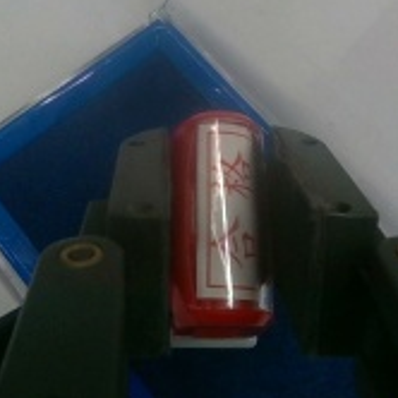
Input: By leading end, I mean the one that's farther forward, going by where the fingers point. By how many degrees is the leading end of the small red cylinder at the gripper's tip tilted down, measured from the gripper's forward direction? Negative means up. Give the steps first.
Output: Ends: upper (215, 111); lower (215, 337)
Axis, lower to upper (right, down, forward): x=0.02, y=-0.95, z=0.33
Fingers: x=-0.05, y=-0.41, z=0.91
Result: -47
